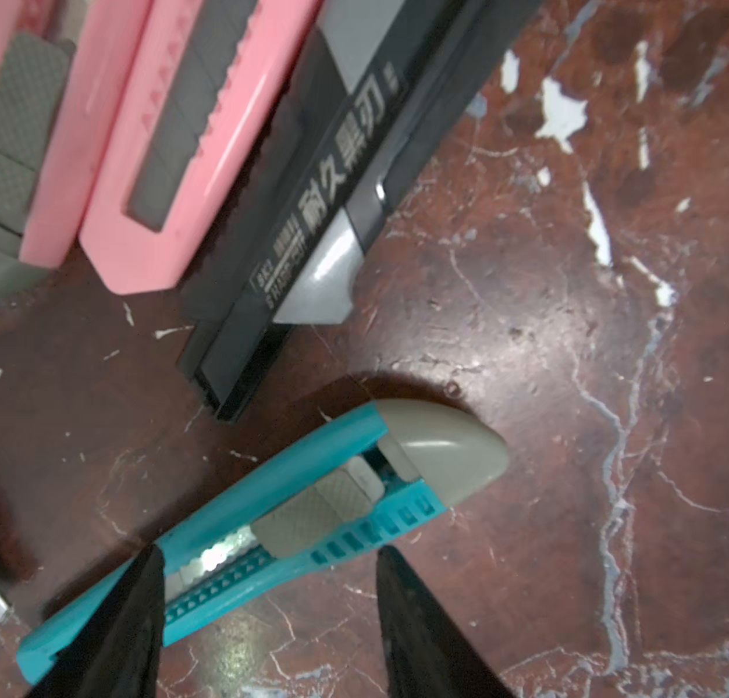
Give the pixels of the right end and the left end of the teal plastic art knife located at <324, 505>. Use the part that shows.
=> <487, 417> and <152, 597>
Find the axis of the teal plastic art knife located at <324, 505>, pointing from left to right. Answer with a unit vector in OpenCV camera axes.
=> (0.85, -0.52, -0.08)
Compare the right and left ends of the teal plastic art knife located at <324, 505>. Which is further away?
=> left
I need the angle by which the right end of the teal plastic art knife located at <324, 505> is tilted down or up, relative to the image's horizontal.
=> up by 28 degrees
